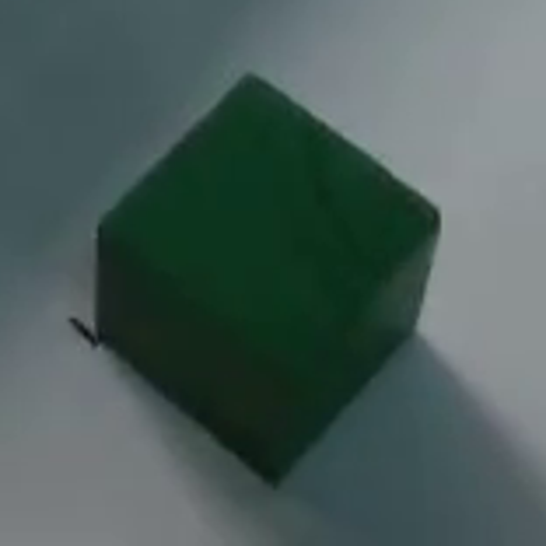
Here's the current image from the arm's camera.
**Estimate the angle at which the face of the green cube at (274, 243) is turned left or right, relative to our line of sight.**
Right by 6°.

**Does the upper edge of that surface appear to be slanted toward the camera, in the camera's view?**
No.

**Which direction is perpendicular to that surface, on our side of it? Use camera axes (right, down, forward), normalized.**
(0.10, -0.46, -0.88)

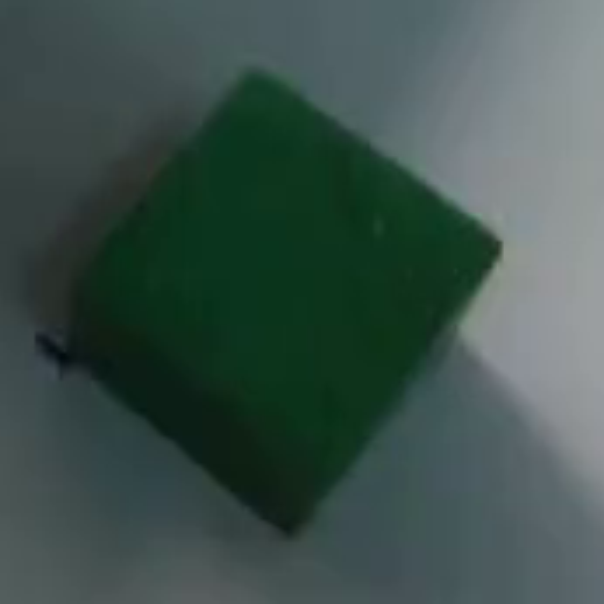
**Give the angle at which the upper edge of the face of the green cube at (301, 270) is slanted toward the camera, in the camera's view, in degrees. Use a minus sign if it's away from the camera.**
-18

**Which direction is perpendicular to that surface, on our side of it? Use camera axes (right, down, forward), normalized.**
(0.13, -0.30, -0.94)

